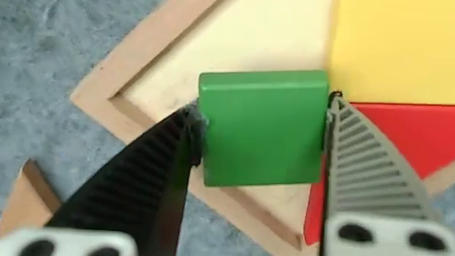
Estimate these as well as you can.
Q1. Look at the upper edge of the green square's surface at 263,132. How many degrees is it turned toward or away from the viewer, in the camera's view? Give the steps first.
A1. Normal (right, down, forward): [-0.04, 0.58, -0.82]
Result: 36° toward the viewer.

